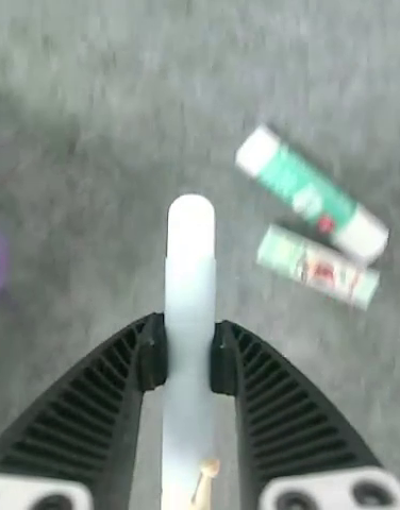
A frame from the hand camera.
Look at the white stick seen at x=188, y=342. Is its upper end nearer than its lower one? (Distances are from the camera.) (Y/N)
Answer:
Y
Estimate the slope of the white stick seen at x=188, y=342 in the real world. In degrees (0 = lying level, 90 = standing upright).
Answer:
3 deg
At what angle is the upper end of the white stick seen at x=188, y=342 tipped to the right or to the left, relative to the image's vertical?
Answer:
1 deg right
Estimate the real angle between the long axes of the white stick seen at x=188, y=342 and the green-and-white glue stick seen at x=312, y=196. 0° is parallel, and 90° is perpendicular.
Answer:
54 deg
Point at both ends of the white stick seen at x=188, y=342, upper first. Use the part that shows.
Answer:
x=191, y=194 and x=185, y=509
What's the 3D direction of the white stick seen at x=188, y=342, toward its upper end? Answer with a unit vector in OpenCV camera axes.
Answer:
x=0.02, y=-0.99, z=-0.15
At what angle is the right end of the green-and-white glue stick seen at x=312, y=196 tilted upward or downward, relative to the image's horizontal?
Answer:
38 deg down
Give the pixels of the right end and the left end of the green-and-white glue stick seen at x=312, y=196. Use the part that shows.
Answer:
x=382, y=251 and x=245, y=142
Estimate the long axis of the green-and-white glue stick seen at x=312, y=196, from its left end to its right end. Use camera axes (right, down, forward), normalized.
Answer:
x=0.80, y=0.60, z=0.06
